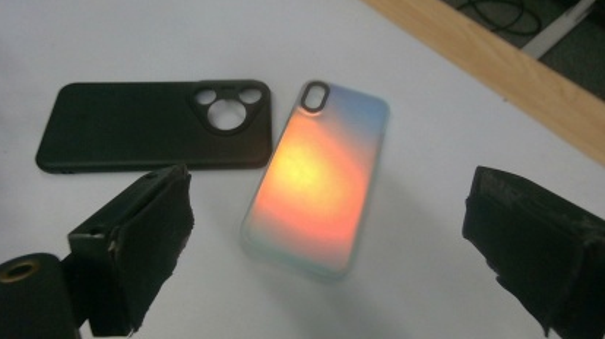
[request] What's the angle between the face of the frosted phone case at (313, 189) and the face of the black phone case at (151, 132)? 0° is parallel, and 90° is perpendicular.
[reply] 2 degrees
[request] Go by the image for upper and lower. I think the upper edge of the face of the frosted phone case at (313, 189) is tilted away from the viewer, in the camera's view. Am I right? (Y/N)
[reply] Y
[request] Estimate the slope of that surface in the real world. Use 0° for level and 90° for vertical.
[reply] 2 degrees
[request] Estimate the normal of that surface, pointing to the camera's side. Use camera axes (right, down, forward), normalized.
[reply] (0.05, -0.40, -0.92)
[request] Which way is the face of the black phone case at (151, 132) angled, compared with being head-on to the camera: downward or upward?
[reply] upward
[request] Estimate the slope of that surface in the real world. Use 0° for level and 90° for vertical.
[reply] 1 degree
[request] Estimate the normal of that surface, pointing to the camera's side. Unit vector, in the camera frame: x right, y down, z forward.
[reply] (0.08, -0.42, -0.90)
